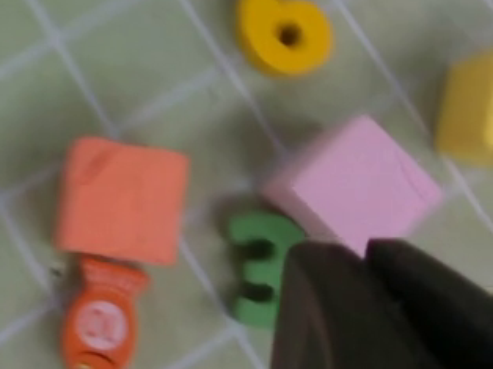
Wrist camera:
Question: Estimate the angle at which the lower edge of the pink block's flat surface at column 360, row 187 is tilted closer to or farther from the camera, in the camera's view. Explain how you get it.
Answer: Normal (right, down, forward): [0.26, -0.13, -0.96]
Result: 8° closer

